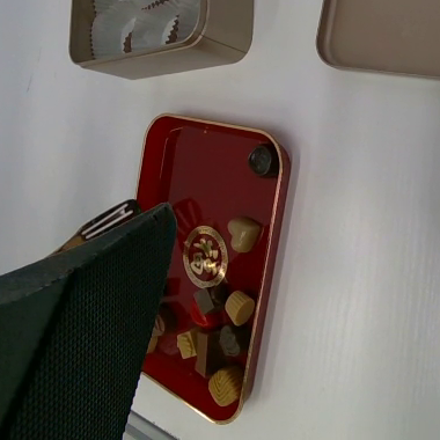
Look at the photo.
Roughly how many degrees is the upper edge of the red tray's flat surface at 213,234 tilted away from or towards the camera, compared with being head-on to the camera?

towards by 3 deg

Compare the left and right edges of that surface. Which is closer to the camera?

right

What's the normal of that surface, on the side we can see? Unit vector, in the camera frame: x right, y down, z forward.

(-0.70, 0.02, -0.72)

